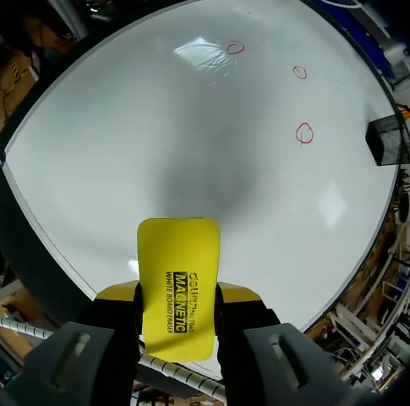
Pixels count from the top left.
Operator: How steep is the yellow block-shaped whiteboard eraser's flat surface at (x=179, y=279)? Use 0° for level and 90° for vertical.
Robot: 10 degrees
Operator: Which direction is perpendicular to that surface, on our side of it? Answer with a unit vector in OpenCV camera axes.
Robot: x=0.16, y=-0.12, z=-0.98
